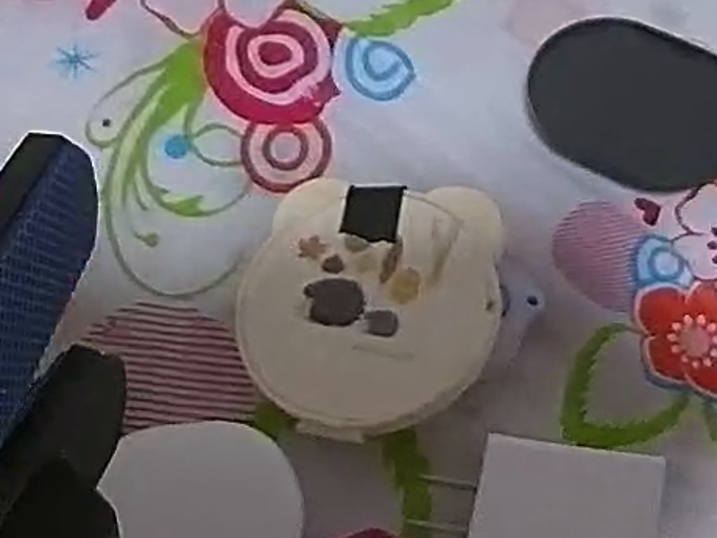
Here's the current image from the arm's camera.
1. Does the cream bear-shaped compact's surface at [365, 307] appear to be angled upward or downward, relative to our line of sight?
up
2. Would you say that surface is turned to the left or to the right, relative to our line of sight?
left
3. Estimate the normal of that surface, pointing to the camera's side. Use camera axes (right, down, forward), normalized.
(-0.28, -0.44, -0.85)
